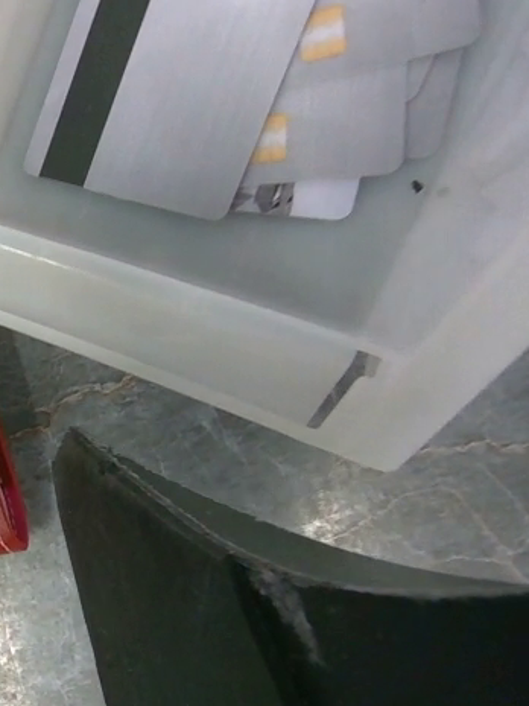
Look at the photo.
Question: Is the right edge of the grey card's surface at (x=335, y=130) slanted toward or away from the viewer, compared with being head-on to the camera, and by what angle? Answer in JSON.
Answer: {"direction": "away", "degrees": 7}

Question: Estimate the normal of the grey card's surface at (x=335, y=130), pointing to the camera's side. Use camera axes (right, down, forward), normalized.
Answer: x=0.06, y=0.10, z=-0.99

